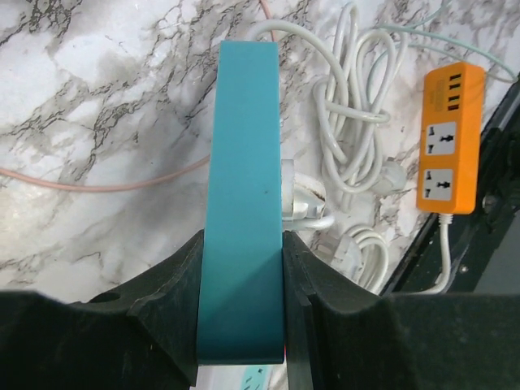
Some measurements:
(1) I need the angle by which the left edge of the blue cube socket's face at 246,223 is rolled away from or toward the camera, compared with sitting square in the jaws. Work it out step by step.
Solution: Normal (right, down, forward): x=-0.01, y=-0.40, z=-0.92
Line between the fingertips: x=1.00, y=0.00, z=-0.01
Result: 0 degrees.
